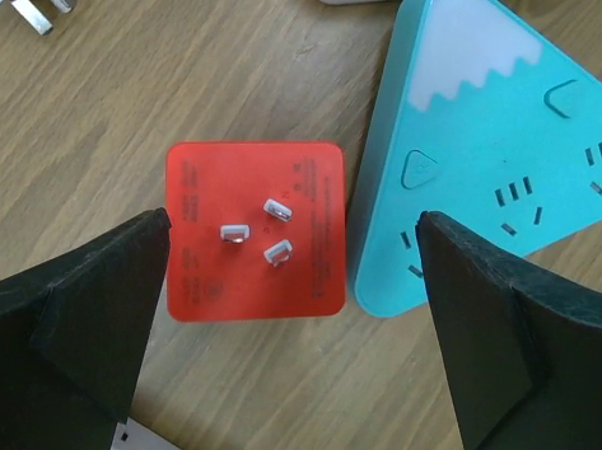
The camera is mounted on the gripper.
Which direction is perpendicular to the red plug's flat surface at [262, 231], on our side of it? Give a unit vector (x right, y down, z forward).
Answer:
x=0.11, y=0.12, z=-0.99
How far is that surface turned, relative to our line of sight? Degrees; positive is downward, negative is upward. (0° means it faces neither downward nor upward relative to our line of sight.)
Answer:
8
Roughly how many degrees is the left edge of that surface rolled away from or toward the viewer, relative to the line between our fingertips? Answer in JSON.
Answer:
{"direction": "toward", "degrees": 8}
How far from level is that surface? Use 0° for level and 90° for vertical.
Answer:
3 degrees
